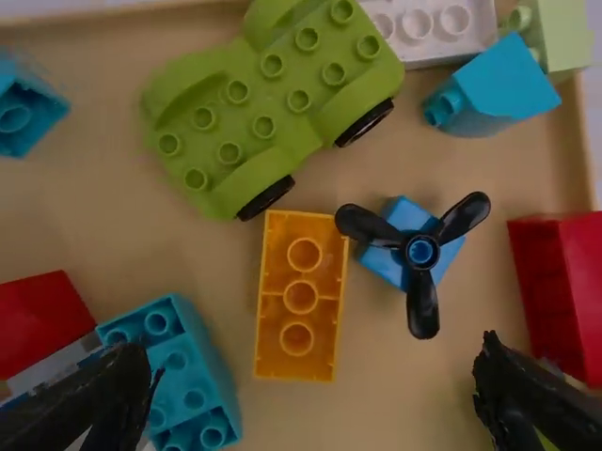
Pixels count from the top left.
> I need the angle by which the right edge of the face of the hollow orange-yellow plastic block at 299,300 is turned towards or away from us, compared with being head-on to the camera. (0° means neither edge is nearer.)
Towards us by 1°
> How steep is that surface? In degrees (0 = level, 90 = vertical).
5°
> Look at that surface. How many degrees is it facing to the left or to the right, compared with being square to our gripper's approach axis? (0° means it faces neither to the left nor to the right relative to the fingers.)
To the right by 1°
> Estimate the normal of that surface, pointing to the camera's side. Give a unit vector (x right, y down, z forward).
[-0.02, -0.05, -1.00]
